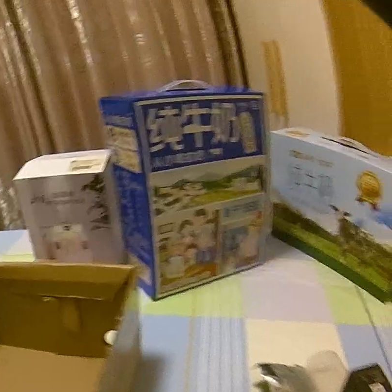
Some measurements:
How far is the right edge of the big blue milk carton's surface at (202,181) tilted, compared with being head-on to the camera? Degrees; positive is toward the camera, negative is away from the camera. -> -38
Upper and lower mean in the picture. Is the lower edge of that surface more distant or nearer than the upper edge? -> more distant
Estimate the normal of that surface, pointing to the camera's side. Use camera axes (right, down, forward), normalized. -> x=0.58, y=0.26, z=-0.77
